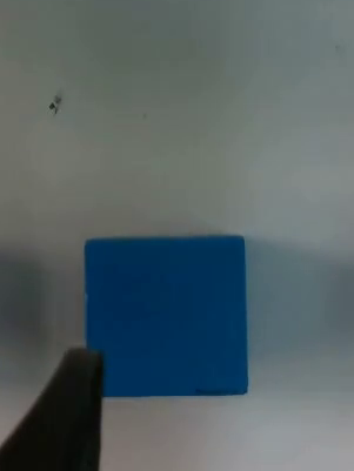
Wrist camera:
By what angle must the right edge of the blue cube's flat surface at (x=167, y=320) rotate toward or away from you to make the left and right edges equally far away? 0°.
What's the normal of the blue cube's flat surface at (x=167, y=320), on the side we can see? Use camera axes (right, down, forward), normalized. (0.01, -0.03, -1.00)
